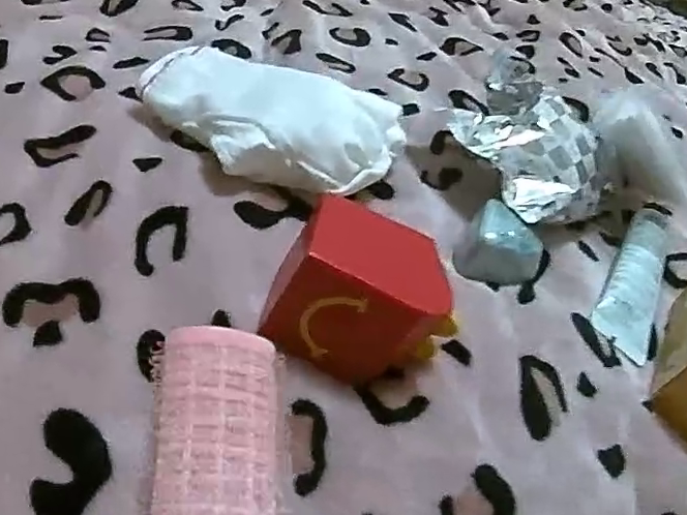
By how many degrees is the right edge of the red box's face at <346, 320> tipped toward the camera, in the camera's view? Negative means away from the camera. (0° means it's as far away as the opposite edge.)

15

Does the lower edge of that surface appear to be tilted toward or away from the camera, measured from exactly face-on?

away from the camera

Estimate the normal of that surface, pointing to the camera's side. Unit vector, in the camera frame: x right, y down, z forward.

x=-0.19, y=0.58, z=-0.79

